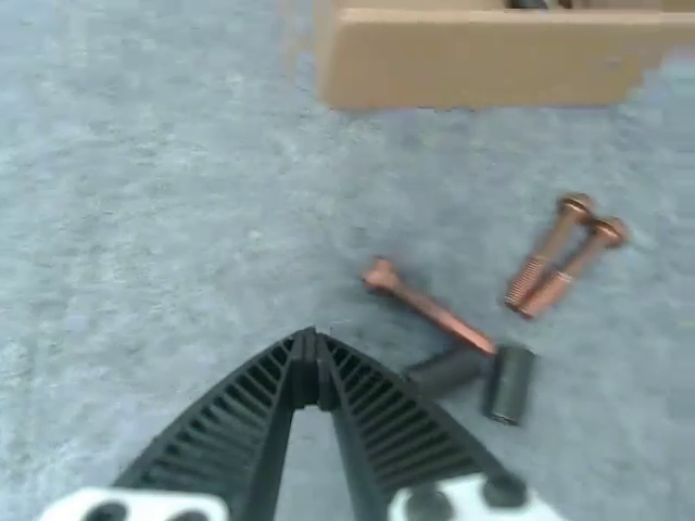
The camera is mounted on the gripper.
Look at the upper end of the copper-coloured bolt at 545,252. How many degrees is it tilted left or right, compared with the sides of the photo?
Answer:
35 degrees right
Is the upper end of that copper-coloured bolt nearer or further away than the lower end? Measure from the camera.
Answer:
Further away
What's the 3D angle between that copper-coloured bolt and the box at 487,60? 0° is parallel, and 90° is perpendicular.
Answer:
46 degrees
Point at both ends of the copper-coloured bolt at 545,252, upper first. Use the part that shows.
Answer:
586,195 and 507,305
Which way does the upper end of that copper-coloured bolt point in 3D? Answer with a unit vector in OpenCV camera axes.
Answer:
(0.62, -0.75, 0.23)
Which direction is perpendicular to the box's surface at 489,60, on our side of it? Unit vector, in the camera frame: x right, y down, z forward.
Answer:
(0.10, 0.96, -0.27)
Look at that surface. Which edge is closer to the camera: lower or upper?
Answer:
The upper edge
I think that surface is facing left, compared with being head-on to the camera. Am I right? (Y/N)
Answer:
N
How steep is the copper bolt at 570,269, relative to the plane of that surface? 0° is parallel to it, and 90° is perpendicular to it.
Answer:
38 degrees
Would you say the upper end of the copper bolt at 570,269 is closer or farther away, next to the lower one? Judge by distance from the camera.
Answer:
Farther away
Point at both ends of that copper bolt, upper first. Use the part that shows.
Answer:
619,219 and 525,316
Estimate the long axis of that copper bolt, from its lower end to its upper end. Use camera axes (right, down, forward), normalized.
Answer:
(0.73, -0.65, 0.23)
